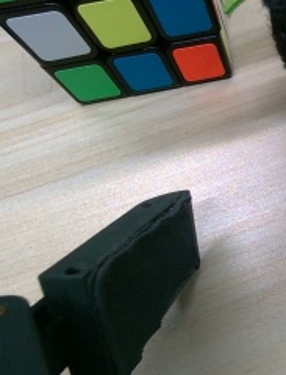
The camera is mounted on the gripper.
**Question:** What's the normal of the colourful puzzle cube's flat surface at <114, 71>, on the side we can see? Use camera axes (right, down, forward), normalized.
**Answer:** x=-0.02, y=0.87, z=-0.49

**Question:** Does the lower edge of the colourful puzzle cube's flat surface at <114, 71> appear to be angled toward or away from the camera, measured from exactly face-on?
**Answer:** away

